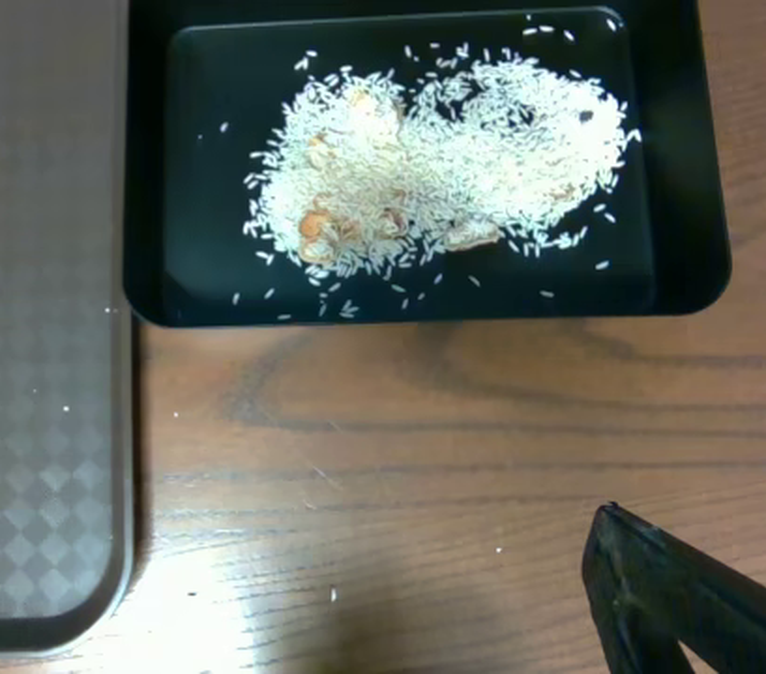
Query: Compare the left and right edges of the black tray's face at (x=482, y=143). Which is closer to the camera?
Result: The left edge
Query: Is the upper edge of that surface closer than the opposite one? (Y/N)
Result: N
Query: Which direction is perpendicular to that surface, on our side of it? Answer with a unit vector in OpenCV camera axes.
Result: x=0.11, y=-0.13, z=-0.98
